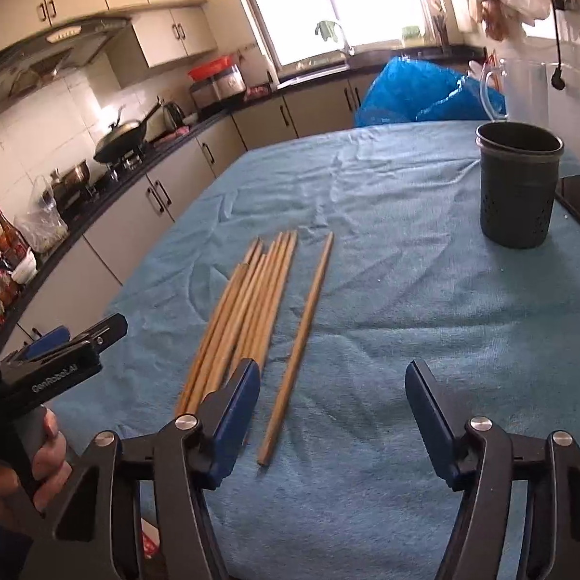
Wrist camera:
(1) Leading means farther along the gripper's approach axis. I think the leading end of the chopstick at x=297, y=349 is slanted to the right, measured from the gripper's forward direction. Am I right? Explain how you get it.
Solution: Ends: upper x=333, y=232; lower x=263, y=466
Axis, lower to upper (right, down, forward): (0.28, -0.73, 0.62)
Fingers: (0.13, -0.26, 0.96)
Result: Yep
